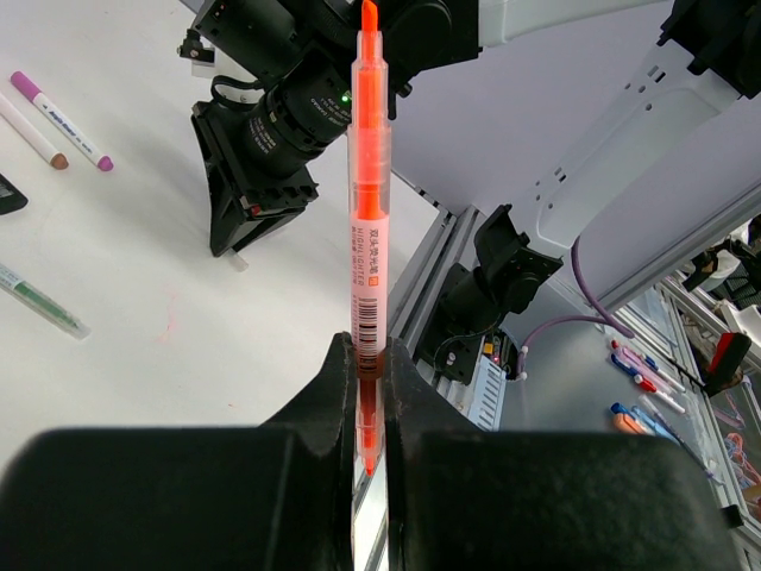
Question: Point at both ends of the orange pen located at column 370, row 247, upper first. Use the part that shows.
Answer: column 370, row 0 and column 369, row 474

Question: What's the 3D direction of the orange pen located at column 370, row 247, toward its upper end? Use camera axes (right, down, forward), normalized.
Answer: (0.01, -0.92, -0.39)

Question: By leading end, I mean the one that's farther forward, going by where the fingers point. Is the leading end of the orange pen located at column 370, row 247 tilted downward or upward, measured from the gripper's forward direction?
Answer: up

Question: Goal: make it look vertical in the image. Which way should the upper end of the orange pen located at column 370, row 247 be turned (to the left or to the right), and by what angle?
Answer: 0 degrees

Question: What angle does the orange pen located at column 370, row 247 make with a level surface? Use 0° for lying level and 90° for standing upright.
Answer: 53 degrees

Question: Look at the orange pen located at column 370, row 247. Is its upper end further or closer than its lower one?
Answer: closer

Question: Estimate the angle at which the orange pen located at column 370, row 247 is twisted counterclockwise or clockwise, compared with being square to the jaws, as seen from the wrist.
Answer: 0 degrees

